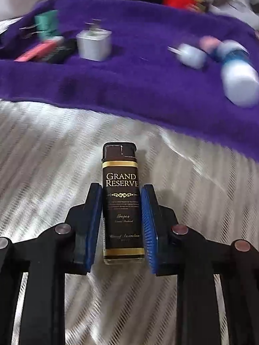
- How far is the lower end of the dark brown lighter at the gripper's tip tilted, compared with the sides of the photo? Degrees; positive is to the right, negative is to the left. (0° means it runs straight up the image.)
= 1
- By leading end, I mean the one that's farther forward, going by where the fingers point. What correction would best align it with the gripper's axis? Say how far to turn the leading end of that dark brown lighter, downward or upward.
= Turn it 45° down.
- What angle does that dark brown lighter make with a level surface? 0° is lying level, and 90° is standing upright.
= 6°.
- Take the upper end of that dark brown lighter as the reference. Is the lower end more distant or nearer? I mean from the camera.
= Nearer.
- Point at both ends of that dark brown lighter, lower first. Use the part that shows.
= <123, 263> and <120, 142>
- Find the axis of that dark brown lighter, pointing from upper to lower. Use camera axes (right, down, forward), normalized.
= x=0.04, y=0.93, z=-0.35
